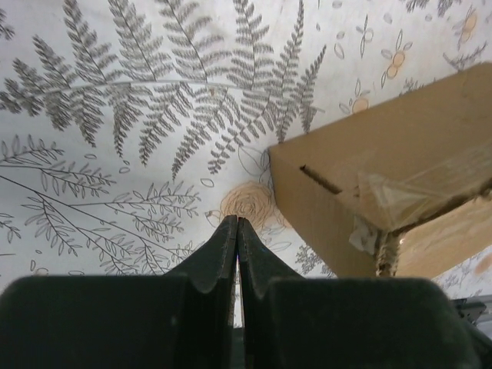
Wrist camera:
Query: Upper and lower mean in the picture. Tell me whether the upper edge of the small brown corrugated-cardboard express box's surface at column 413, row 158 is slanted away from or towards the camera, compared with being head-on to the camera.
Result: Away from the camera
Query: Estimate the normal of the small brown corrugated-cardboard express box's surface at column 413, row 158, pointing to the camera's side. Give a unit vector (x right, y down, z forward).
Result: x=-0.22, y=-0.83, z=-0.52
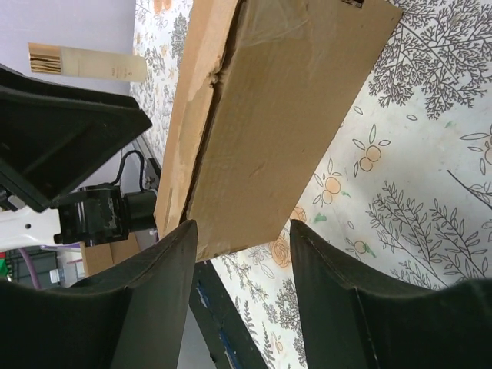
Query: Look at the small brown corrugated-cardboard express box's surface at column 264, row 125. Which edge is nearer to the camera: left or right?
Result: The left edge
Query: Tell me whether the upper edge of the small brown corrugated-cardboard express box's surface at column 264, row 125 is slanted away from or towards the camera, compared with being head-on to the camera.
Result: Towards the camera
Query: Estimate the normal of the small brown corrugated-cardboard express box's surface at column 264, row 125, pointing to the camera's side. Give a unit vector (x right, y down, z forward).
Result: x=0.50, y=0.65, z=-0.57
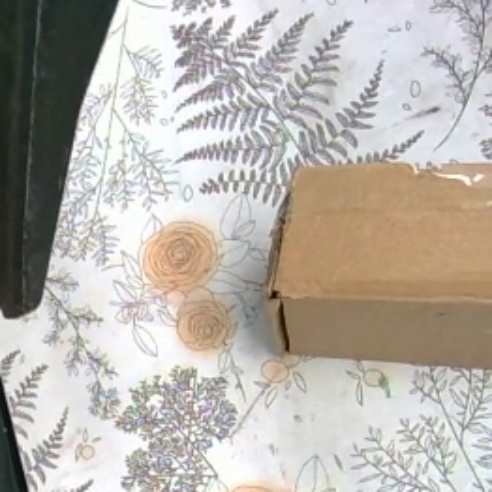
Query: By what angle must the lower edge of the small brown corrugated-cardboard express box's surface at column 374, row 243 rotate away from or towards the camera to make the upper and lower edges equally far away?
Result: Turn it 14° away from the camera
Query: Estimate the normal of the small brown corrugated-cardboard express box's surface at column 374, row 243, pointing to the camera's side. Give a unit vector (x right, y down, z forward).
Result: x=-0.12, y=-0.24, z=-0.96
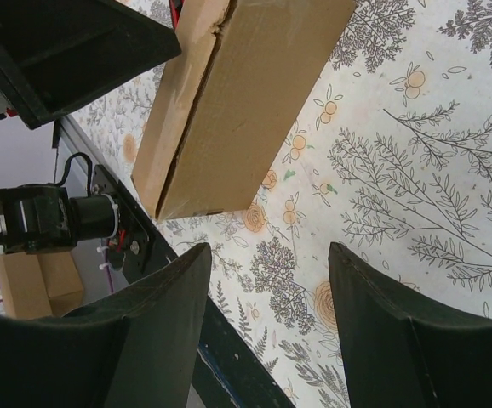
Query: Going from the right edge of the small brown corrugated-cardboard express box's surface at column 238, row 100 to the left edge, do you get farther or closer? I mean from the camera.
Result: Closer
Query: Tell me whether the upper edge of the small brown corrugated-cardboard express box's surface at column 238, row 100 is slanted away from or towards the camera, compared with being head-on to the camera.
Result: Towards the camera
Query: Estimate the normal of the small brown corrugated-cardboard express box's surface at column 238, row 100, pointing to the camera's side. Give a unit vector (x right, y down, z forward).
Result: x=0.57, y=0.64, z=-0.51
